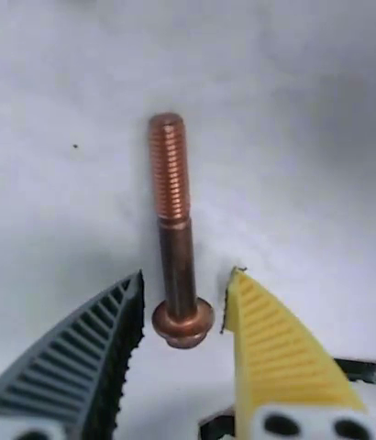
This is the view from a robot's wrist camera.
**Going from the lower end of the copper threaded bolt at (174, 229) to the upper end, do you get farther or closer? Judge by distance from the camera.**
closer

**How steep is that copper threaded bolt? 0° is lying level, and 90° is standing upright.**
5°

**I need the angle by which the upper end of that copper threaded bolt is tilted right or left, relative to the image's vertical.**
5° left

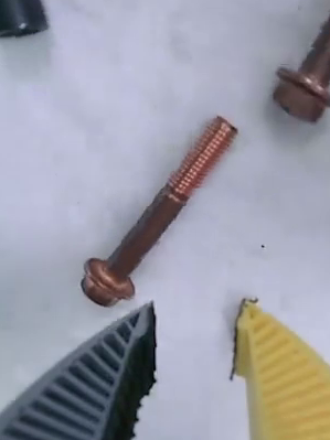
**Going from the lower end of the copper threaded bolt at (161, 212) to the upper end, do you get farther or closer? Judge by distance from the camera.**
closer

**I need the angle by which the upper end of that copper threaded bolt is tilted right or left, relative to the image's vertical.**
38° right

